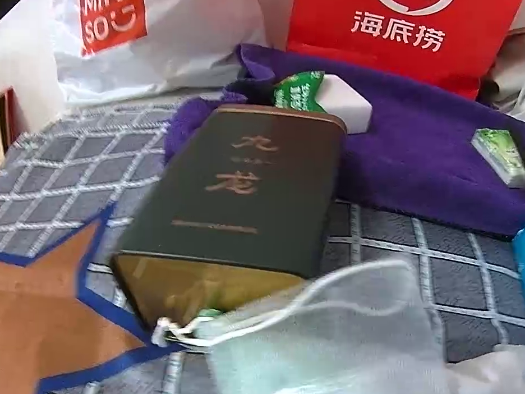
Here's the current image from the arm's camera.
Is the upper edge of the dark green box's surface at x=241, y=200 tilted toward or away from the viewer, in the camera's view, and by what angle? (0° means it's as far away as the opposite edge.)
50° away from the viewer.
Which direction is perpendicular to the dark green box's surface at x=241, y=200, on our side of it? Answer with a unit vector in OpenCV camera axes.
(0.01, -0.78, -0.63)
